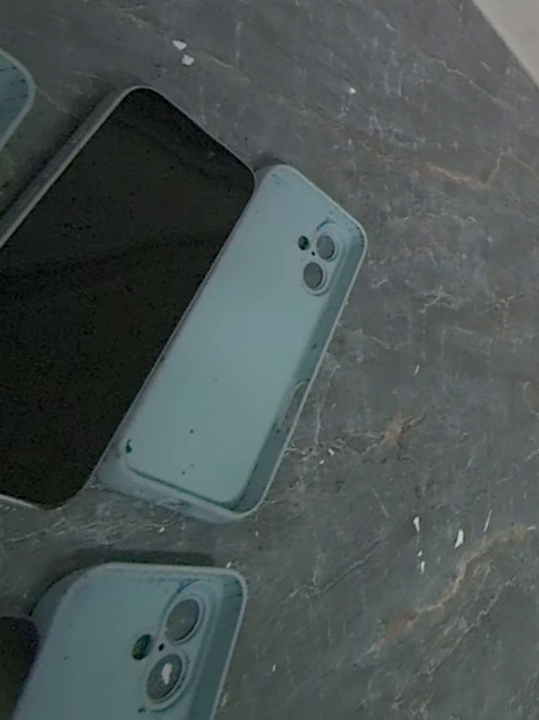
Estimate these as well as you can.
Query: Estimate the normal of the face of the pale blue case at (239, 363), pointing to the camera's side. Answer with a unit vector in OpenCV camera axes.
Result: x=0.78, y=-0.11, z=-0.61
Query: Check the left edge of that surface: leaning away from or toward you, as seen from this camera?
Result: Toward
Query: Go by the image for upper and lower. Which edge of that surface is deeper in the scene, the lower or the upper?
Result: Upper
